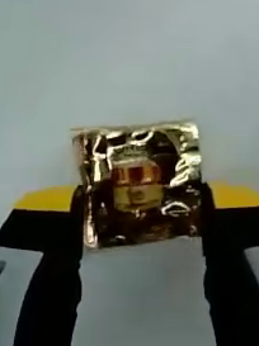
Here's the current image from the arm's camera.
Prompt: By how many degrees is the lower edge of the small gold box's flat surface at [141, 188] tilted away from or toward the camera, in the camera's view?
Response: 5 deg away from the camera

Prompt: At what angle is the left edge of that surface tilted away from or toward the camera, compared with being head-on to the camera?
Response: 2 deg toward the camera

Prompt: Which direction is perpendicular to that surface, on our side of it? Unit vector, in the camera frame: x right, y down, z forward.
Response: x=-0.01, y=0.03, z=-1.00

